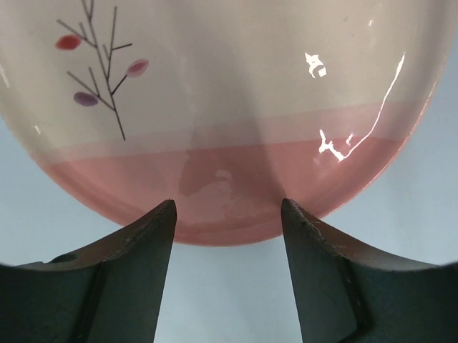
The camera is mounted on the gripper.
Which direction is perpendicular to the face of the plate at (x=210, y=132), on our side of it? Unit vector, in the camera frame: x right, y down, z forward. [-0.17, 0.39, -0.90]
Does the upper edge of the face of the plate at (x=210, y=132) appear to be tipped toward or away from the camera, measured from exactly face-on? toward
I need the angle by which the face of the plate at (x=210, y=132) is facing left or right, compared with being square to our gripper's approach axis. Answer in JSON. {"direction": "left", "degrees": 10}
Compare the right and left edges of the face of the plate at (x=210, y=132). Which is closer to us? right
